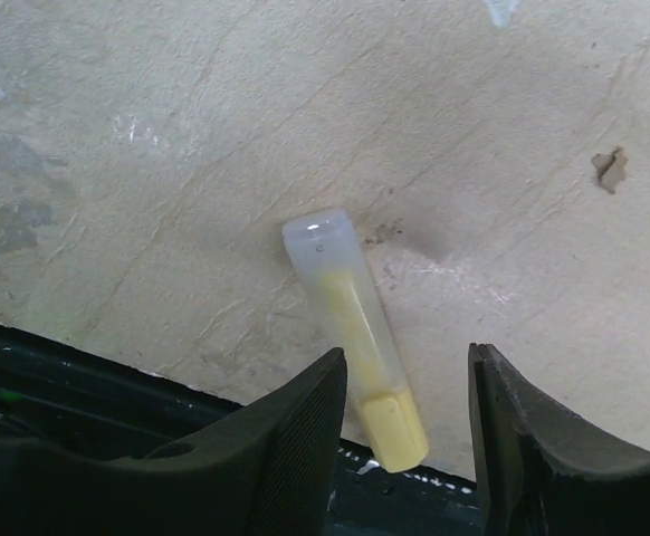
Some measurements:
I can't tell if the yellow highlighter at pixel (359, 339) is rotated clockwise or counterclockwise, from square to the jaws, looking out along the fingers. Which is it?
Counterclockwise
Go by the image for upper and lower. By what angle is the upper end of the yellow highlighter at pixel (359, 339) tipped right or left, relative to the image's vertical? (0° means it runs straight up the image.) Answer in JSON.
{"direction": "left", "degrees": 22}
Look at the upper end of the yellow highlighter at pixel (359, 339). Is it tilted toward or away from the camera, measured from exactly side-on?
Toward
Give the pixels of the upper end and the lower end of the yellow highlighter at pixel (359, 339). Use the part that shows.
(310, 214) and (411, 468)
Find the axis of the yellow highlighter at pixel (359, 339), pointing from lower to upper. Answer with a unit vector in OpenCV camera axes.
x=-0.34, y=-0.87, z=-0.36
